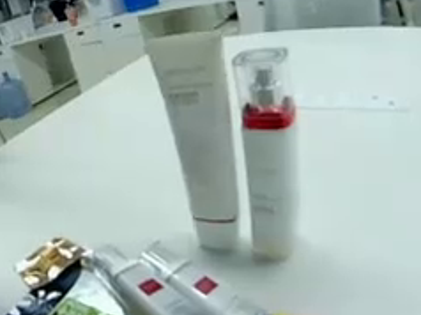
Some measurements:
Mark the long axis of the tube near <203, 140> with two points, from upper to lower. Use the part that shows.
<181, 32> and <218, 250>
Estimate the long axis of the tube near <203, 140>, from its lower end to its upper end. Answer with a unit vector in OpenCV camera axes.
[-0.14, -0.90, -0.42]
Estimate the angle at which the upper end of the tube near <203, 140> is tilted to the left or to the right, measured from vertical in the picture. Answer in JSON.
{"direction": "left", "degrees": 10}
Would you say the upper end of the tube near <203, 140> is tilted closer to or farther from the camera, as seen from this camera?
Closer
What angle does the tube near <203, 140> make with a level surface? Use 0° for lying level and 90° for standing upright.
86°
